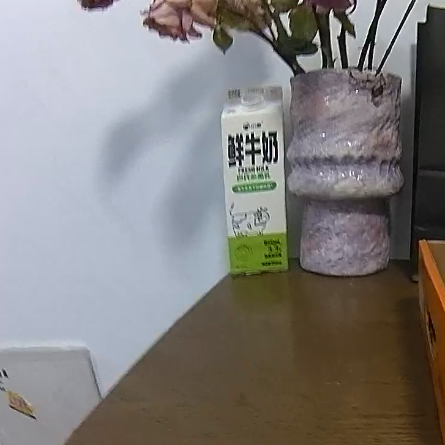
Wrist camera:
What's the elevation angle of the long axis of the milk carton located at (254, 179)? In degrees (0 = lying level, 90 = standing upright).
88 degrees
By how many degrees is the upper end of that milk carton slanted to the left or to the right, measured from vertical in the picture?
2 degrees left
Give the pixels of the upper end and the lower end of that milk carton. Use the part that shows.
(253, 87) and (259, 273)
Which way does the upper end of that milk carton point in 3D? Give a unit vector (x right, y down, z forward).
[-0.10, -0.99, -0.14]
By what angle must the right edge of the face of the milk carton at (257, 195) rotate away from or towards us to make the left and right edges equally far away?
Turn it 3 degrees away from us
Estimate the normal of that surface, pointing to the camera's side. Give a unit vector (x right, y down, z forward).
[-0.12, 0.15, -0.98]
